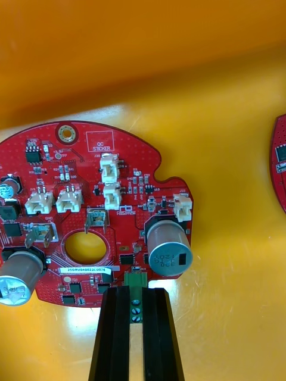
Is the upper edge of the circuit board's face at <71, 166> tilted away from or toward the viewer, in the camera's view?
Toward.
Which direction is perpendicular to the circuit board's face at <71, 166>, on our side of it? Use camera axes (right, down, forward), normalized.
[0.04, 0.37, -0.93]
